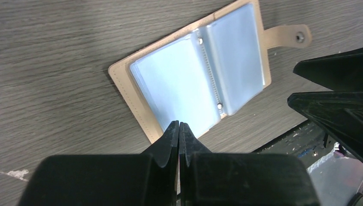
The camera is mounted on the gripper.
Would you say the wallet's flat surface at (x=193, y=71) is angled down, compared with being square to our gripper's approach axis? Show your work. Normal (right, down, forward): [0.50, 0.31, -0.81]
Fingers: [0.00, -0.76, 0.65]
Result: no
